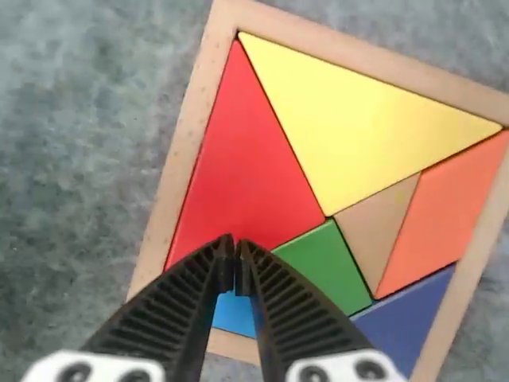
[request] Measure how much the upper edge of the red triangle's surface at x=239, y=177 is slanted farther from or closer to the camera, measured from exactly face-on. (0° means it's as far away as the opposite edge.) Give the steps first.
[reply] Normal (right, down, forward): (-0.01, 0.16, -0.99)
Result: closer to the camera by 7 degrees
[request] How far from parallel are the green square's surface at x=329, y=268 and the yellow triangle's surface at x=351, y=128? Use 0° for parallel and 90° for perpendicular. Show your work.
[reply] Normal (right, down, forward): (0.01, 0.16, -0.99)
Other normal: (0.04, 0.13, -0.99)
Result: 2 degrees
